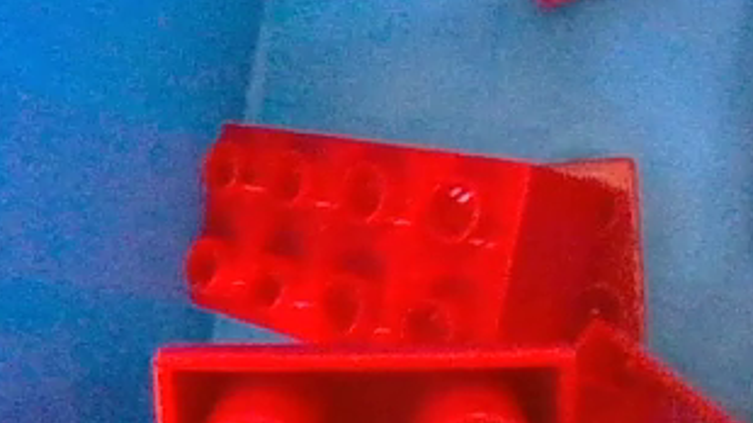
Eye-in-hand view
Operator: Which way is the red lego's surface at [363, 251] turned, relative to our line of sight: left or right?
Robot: Left
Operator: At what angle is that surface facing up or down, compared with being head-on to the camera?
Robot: Up by 5 degrees
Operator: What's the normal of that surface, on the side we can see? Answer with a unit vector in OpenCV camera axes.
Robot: (-0.57, -0.10, -0.82)
